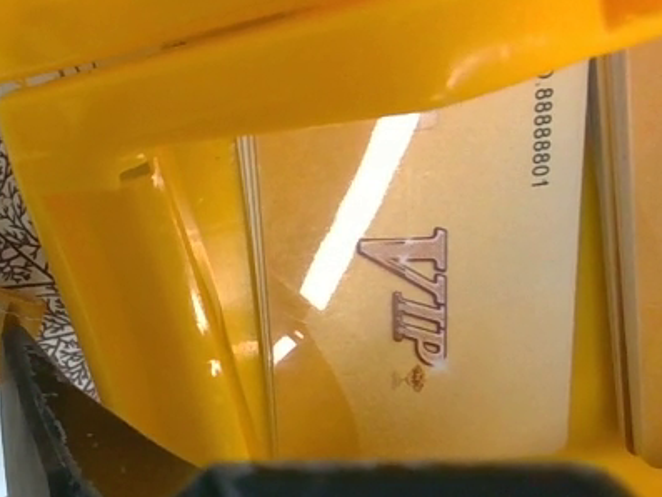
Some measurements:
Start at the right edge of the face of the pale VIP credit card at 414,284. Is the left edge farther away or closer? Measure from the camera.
Closer.
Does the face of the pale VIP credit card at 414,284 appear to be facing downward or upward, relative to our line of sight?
Down.
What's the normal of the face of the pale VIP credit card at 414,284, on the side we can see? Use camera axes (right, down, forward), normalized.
(0.30, 0.29, -0.91)
